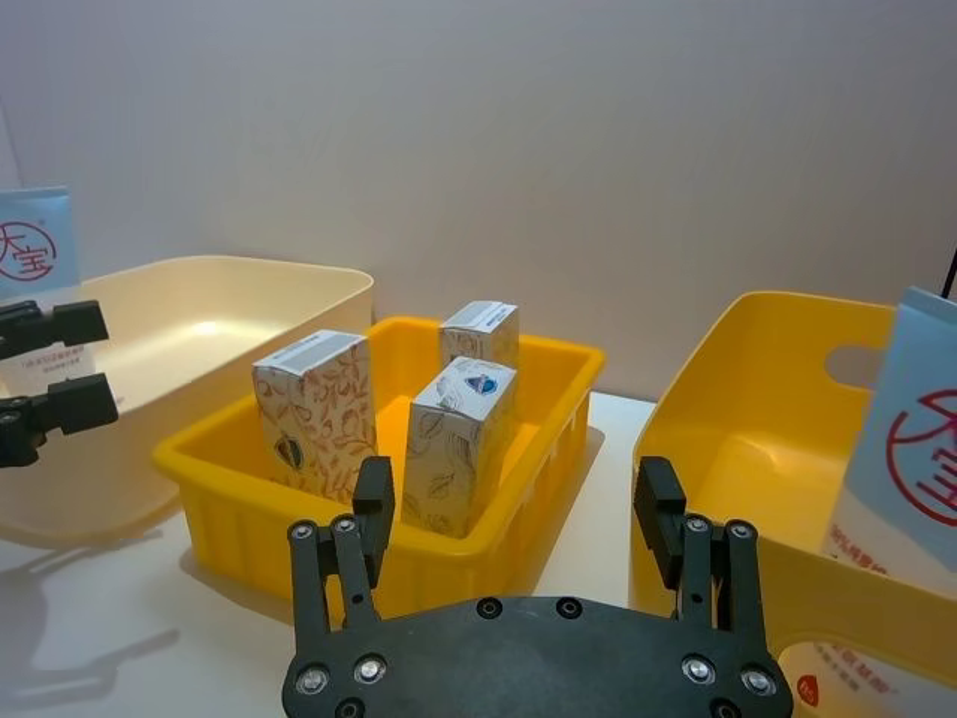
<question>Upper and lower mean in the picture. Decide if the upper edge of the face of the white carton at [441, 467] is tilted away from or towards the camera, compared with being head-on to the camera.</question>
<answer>towards the camera</answer>
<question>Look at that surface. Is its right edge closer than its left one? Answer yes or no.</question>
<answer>yes</answer>
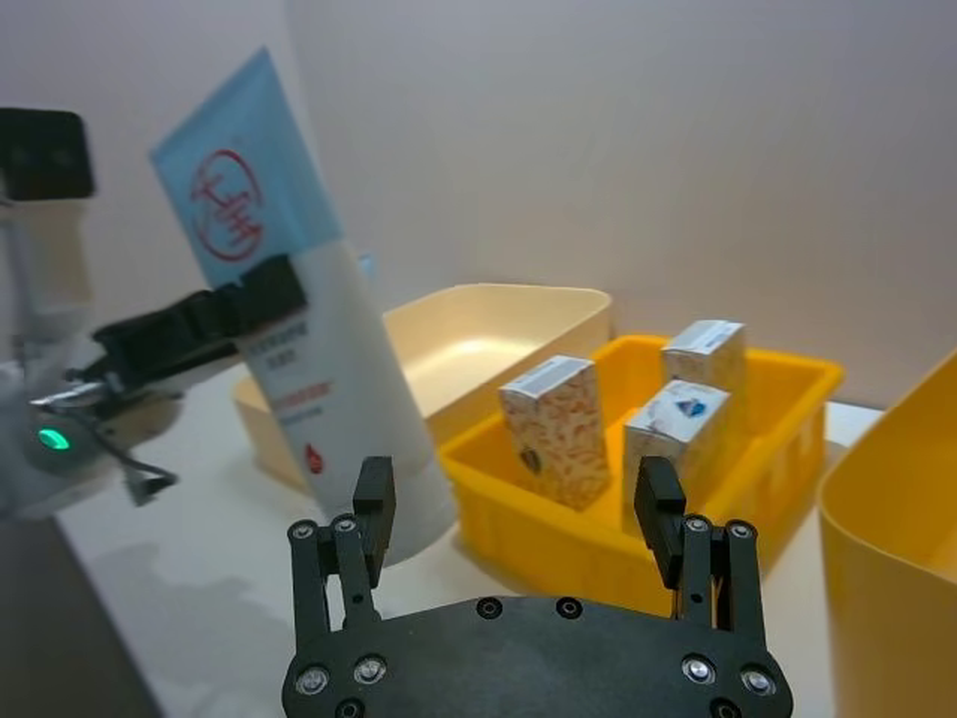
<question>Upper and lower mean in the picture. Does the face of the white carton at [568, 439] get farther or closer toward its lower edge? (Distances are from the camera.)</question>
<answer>farther</answer>
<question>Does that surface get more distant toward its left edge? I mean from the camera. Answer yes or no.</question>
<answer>no</answer>
